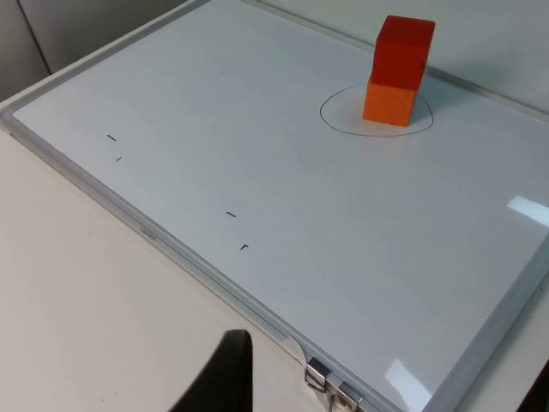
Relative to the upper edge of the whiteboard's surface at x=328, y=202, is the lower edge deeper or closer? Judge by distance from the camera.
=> closer
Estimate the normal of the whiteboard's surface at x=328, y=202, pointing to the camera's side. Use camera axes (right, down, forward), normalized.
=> (-0.06, -0.66, -0.74)
